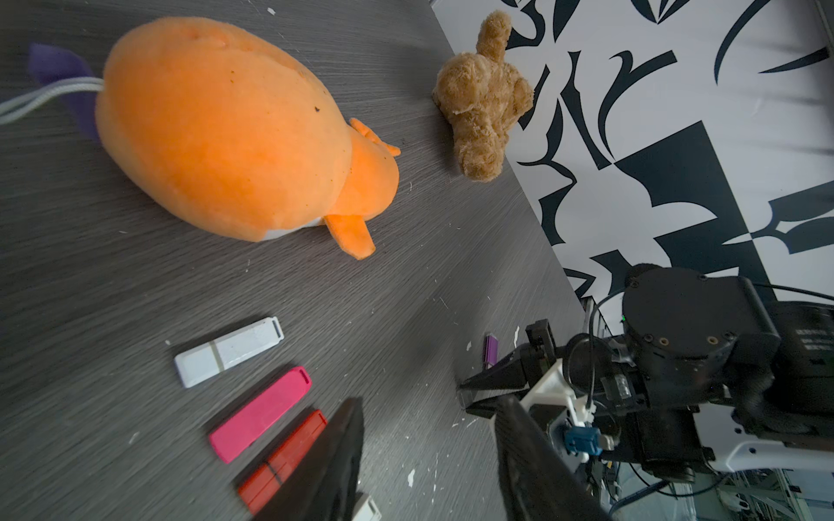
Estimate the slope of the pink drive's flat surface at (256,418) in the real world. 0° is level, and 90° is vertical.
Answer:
0°
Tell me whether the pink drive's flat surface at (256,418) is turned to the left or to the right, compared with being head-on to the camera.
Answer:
to the right
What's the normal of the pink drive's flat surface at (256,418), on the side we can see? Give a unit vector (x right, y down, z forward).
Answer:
(0.67, -0.32, -0.67)
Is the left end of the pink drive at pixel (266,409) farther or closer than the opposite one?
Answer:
closer
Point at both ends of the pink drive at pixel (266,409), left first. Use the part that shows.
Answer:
(216,452) and (307,374)
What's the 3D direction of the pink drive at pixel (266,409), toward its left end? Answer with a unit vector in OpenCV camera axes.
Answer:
(-0.55, 0.39, -0.74)
